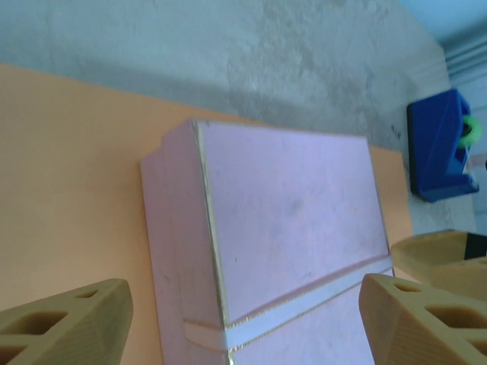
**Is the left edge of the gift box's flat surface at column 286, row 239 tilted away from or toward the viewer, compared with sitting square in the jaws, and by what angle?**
38° toward the viewer

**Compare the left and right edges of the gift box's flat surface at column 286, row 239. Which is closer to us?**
The left edge

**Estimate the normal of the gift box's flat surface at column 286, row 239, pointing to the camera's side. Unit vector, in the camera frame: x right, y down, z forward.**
[0.63, -0.17, -0.76]

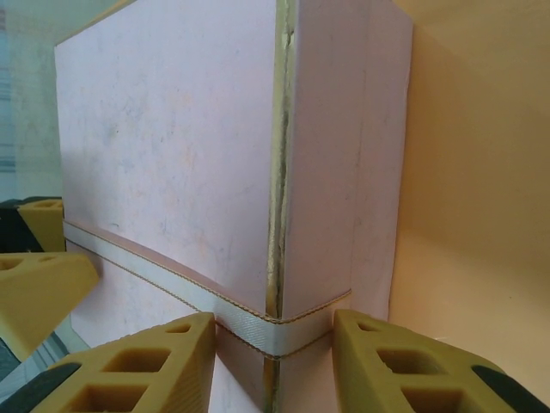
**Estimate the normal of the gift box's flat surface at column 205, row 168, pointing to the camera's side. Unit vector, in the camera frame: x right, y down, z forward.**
[-0.67, 0.09, -0.74]

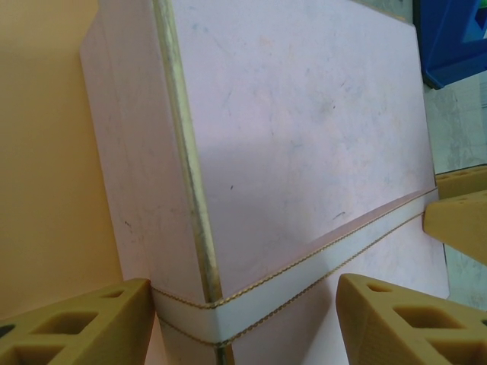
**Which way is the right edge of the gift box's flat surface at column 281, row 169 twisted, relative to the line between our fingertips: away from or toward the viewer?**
Away from the viewer

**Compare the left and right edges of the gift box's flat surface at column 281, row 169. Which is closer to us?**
The left edge

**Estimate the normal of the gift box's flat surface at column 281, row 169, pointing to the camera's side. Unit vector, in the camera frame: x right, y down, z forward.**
[0.64, -0.06, -0.77]

